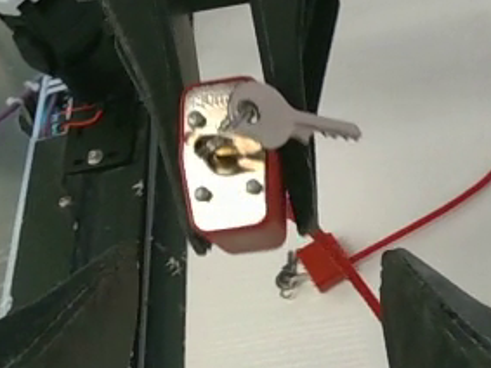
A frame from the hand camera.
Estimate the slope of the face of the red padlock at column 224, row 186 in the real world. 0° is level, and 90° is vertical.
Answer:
39°
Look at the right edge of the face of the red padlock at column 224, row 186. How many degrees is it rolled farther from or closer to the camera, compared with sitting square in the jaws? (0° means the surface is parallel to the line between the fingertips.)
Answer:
4° closer to the camera
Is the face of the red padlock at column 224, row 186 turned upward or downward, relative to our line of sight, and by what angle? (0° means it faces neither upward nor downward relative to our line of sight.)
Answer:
6° downward
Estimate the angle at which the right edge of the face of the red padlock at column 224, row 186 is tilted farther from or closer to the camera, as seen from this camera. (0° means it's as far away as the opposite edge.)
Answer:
7° closer to the camera
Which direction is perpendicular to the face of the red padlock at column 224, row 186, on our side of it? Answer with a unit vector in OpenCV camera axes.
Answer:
x=-0.10, y=0.09, z=-0.99
